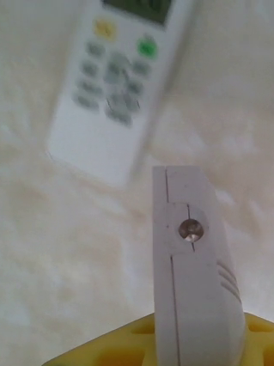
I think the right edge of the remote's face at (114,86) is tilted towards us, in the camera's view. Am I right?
yes
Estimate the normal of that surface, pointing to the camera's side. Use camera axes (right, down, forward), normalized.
[-0.37, 0.12, -0.92]
